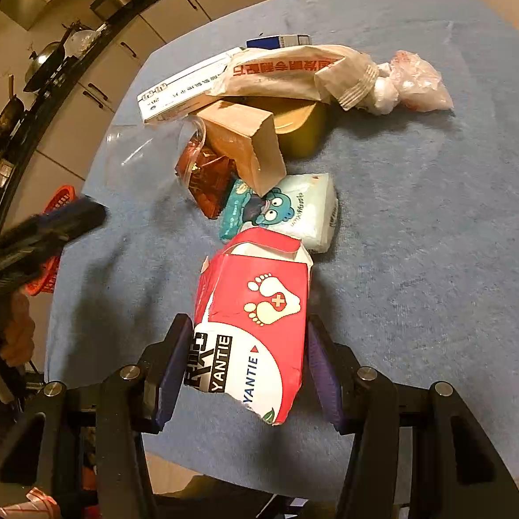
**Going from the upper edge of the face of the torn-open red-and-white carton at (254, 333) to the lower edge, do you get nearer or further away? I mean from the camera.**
Nearer.

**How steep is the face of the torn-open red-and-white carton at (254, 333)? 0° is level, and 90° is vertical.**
26 degrees.

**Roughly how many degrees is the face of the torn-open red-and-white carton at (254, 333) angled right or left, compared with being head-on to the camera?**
Right by 1 degree.

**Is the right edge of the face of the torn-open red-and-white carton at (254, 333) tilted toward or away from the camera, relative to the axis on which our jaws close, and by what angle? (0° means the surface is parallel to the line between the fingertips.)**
Toward the camera by 1 degree.

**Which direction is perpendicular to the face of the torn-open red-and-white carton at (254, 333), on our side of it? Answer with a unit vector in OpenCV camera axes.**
[0.03, -0.48, -0.88]

